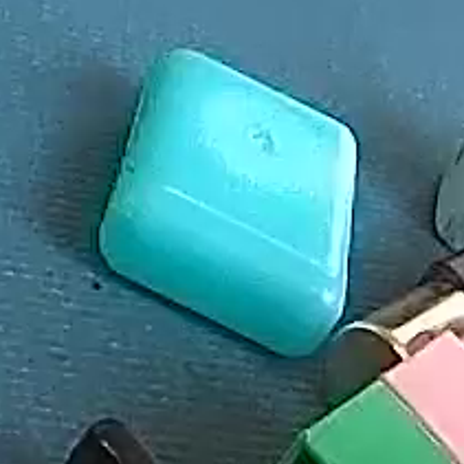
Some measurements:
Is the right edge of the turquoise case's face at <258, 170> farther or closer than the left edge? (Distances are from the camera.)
Farther.
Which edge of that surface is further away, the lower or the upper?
The upper edge.
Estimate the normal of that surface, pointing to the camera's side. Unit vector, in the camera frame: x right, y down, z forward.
[0.44, -0.68, -0.59]
